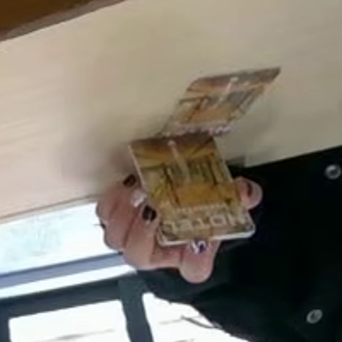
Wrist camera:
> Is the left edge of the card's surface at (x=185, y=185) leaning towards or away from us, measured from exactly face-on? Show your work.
Normal (right, down, forward): x=0.28, y=-0.64, z=-0.72
Result: Towards.
